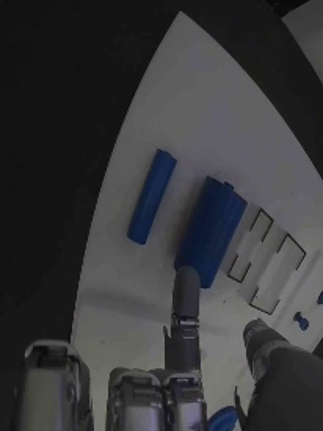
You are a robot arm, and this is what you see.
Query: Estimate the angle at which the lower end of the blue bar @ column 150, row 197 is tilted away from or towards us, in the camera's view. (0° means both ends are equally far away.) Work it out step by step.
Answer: Ends: lower column 135, row 241; upper column 168, row 153
Axis, upper to lower (right, down, forward): [-0.41, 0.90, 0.12]
Result: 5° away from us
